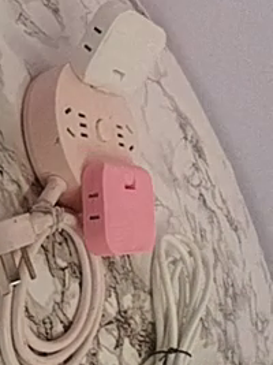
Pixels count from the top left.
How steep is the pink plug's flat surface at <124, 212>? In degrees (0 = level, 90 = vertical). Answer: 2°
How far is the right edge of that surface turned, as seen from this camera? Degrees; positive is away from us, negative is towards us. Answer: 59
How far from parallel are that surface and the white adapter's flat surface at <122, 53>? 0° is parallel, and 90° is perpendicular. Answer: 52°
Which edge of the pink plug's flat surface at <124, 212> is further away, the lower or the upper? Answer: upper
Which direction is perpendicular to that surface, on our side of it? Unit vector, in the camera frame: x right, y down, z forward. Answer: (0.86, -0.13, -0.49)
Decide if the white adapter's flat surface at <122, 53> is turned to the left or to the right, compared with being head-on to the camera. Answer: right
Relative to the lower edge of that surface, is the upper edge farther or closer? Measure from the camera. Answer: closer
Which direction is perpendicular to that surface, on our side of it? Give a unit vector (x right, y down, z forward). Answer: (0.59, 0.69, -0.42)
